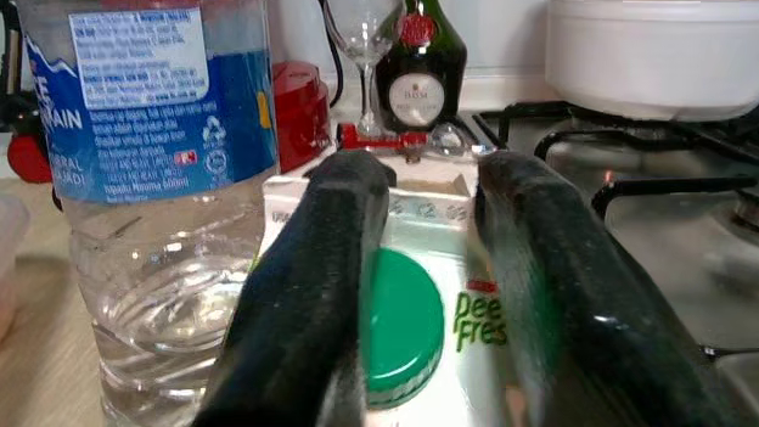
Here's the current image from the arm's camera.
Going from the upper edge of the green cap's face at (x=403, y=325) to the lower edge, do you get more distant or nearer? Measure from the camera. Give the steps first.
Normal (right, down, forward): [-0.01, -0.69, -0.73]
Result: Nearer
